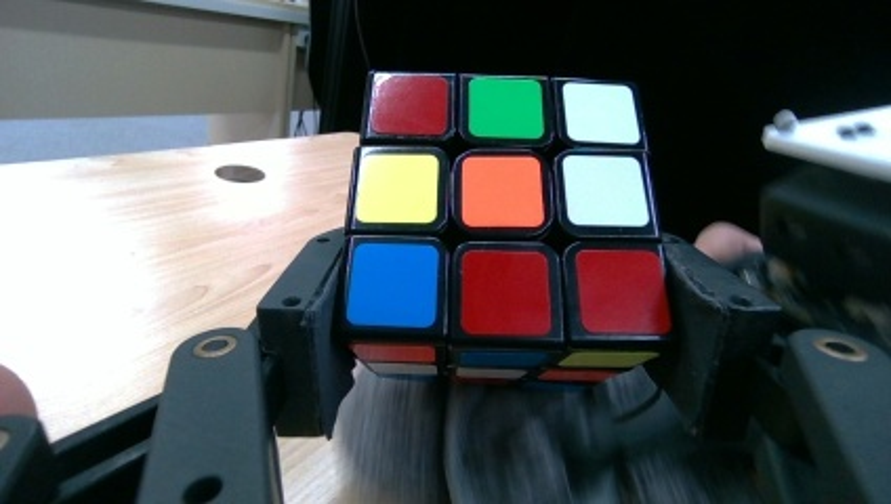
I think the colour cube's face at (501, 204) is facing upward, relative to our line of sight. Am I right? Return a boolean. True
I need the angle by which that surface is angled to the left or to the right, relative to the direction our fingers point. 1° left.
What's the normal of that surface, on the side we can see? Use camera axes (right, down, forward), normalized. [-0.01, -0.34, -0.94]
